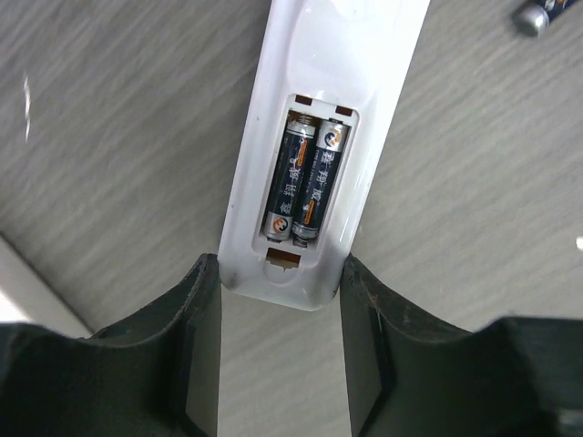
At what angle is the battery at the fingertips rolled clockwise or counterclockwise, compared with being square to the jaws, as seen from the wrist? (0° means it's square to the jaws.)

CW by 19 degrees

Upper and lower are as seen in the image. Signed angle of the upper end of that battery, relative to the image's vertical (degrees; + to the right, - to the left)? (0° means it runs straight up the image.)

18

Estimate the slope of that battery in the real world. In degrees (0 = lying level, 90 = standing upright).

4 degrees

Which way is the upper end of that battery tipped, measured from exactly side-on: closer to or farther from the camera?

Closer

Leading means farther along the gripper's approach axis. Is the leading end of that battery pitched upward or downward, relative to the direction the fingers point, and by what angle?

Up by 57 degrees

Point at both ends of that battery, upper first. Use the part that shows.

340,121 and 299,246

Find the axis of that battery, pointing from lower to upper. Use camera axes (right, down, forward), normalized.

[0.29, -0.92, -0.28]

